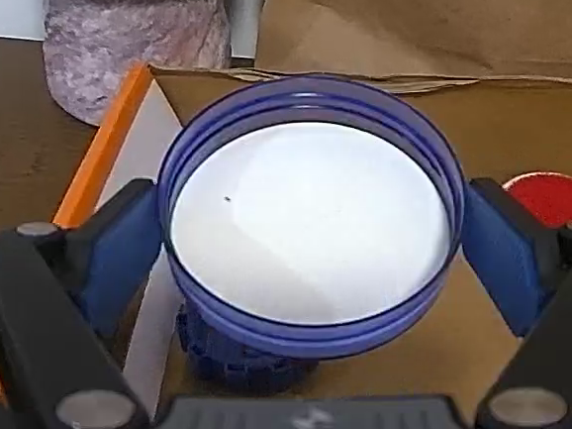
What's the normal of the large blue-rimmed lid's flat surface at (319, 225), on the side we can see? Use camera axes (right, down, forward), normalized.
[0.00, -0.50, -0.87]

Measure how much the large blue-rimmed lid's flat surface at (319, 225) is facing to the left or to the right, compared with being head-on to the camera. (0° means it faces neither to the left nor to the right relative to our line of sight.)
right by 2°

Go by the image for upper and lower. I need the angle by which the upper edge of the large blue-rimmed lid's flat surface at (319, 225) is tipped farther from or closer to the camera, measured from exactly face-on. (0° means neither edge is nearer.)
farther by 29°

